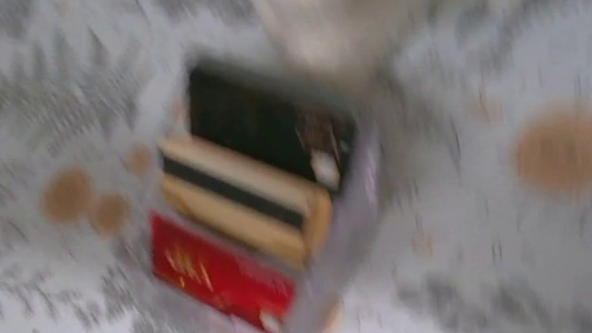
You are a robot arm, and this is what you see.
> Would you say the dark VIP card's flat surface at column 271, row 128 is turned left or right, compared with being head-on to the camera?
left
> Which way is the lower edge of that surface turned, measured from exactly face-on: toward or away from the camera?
away
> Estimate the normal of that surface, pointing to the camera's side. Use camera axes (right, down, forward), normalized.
x=-0.57, y=0.26, z=-0.78
